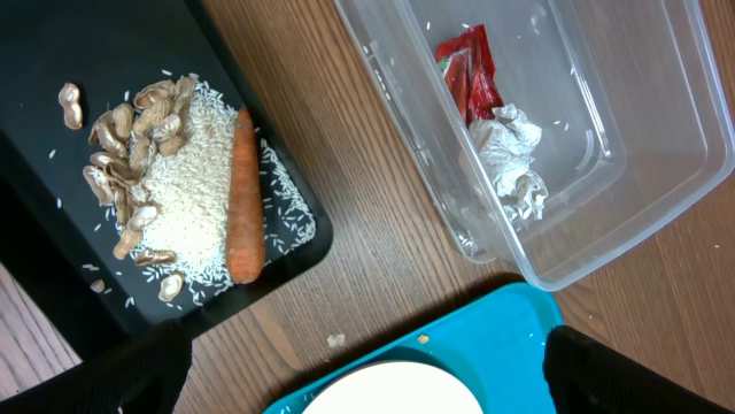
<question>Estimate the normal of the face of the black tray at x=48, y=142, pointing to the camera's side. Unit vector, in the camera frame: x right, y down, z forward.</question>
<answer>(0.15, 0.11, -0.98)</answer>
